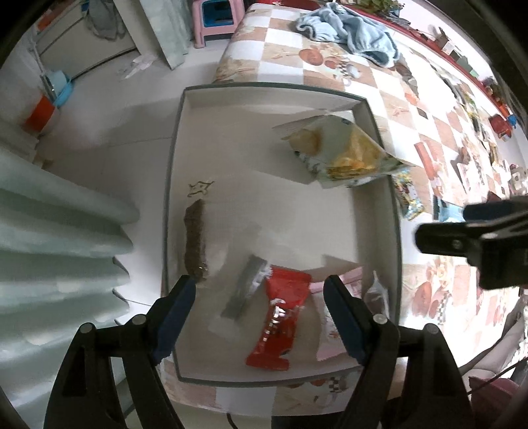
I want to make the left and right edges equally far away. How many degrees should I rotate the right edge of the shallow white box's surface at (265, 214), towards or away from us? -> turn it towards us by 5 degrees
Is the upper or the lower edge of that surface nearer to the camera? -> lower
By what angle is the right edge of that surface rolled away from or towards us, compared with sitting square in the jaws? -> away by 2 degrees
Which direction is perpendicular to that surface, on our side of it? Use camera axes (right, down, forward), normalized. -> x=0.07, y=-0.20, z=-0.98
